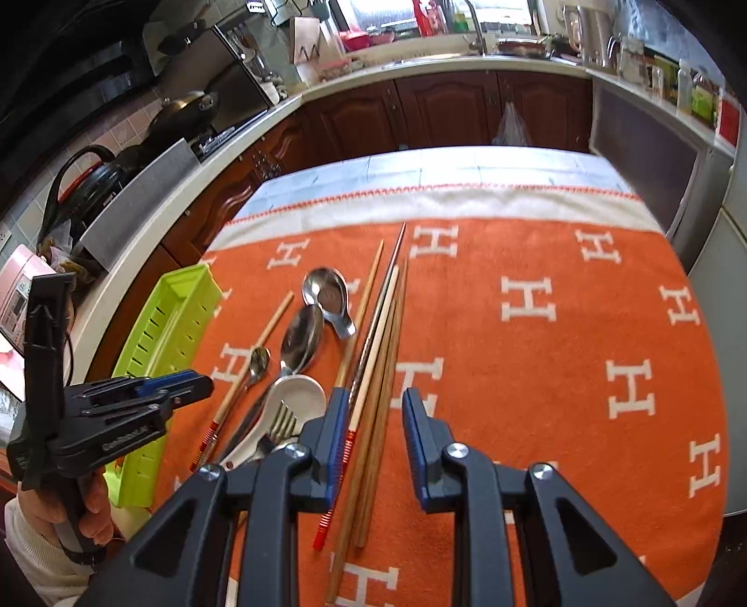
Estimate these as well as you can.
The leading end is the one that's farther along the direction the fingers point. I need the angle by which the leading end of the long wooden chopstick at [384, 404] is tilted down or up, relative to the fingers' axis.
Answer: Up by 43°.
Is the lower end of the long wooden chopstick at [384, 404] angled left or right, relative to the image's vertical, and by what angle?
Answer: Left by 10°.
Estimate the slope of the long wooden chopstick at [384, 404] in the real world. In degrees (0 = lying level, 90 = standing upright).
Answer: 0°.
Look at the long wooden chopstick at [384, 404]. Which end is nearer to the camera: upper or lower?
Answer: The lower end.
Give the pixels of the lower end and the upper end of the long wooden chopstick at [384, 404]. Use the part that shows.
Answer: [357, 547] and [406, 258]
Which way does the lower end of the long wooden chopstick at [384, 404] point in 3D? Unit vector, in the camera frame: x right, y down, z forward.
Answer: (-0.17, 0.80, -0.57)
